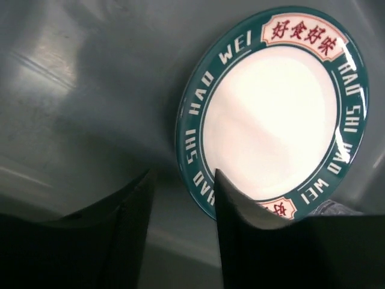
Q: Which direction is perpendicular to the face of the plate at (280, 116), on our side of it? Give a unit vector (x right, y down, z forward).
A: x=0.26, y=0.31, z=-0.92
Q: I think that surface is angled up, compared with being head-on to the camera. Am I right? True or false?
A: False
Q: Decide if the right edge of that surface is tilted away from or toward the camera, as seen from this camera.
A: Away from the camera
